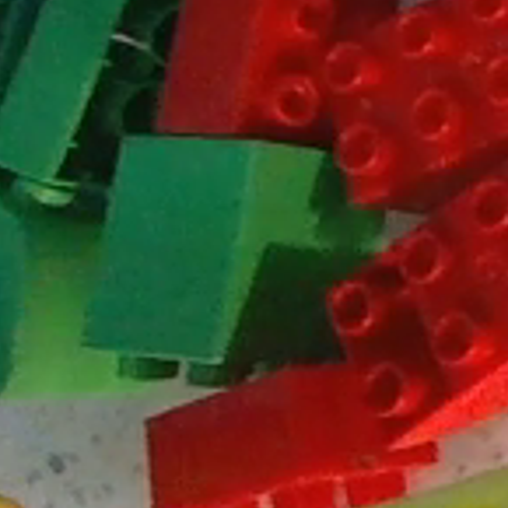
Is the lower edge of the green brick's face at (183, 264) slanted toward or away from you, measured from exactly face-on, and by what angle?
Toward by 6°
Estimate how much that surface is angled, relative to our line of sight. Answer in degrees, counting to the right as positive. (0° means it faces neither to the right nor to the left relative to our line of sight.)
-48
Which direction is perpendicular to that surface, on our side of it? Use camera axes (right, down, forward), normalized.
(-0.72, -0.08, -0.69)
